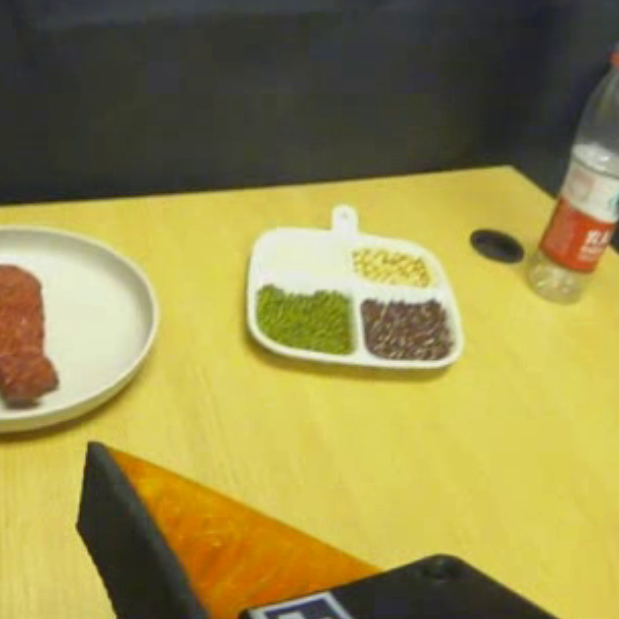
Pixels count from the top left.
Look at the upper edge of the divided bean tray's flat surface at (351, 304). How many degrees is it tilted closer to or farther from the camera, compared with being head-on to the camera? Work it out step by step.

Normal (right, down, forward): (0.18, -0.73, -0.66)
Result: 49 degrees farther

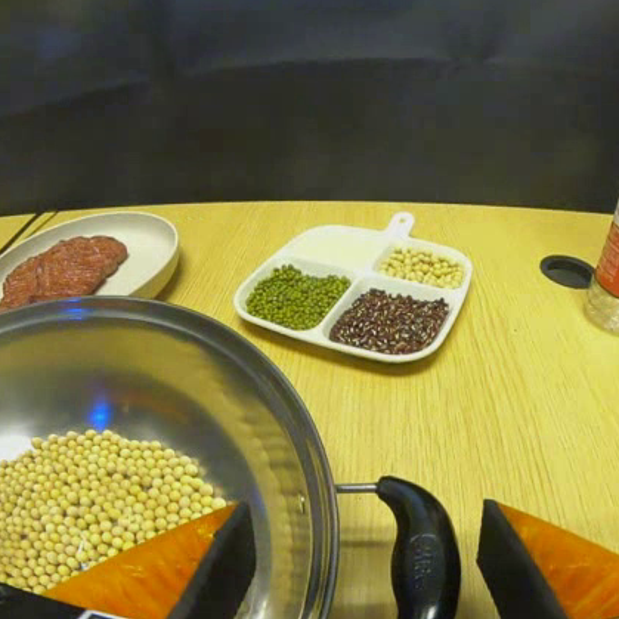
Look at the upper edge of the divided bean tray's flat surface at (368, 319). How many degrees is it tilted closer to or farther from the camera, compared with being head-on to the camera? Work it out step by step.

Normal (right, down, forward): (-0.10, -0.77, -0.63)
Result: 49 degrees farther

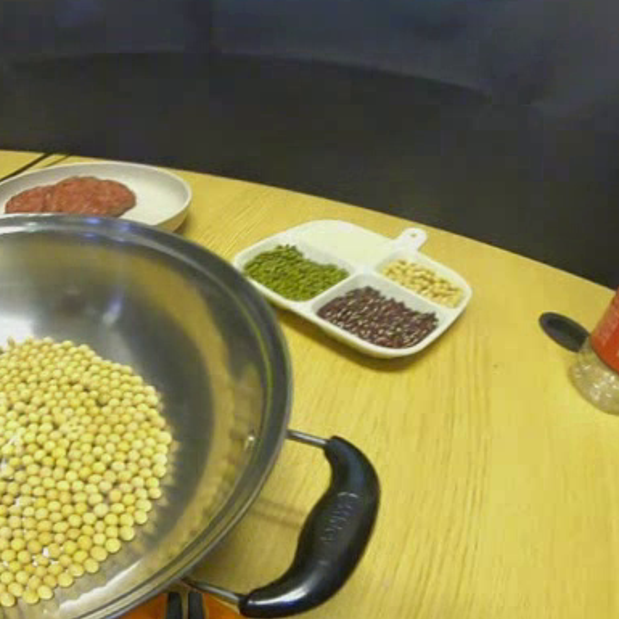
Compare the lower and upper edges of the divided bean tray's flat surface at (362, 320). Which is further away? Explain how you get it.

Normal (right, down, forward): (0.17, -0.80, -0.58)
Result: upper

